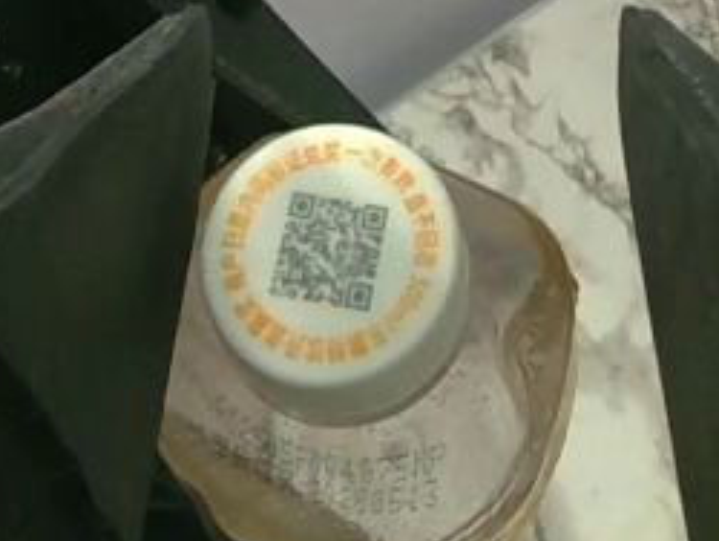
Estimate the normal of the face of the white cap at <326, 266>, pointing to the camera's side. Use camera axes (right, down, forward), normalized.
x=-0.11, y=-0.15, z=-0.98
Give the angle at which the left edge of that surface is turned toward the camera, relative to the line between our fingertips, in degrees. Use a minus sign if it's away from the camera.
-1
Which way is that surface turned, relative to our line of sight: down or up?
up
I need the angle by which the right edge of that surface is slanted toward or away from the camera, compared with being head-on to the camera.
toward the camera by 8 degrees
